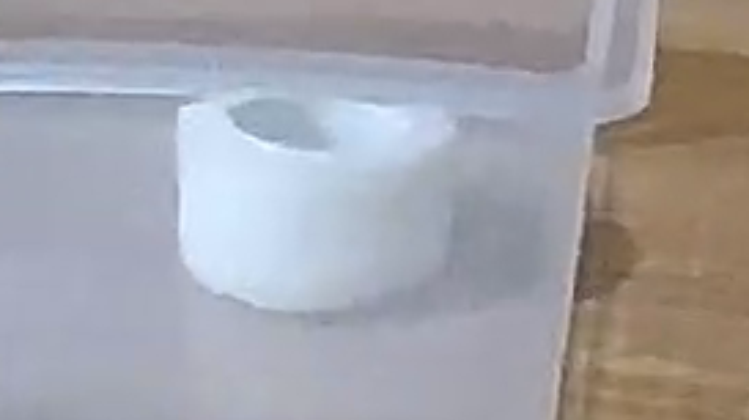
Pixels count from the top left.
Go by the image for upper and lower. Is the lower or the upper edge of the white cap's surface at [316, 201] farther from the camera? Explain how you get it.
Normal (right, down, forward): [-0.14, 0.52, -0.84]
Result: lower
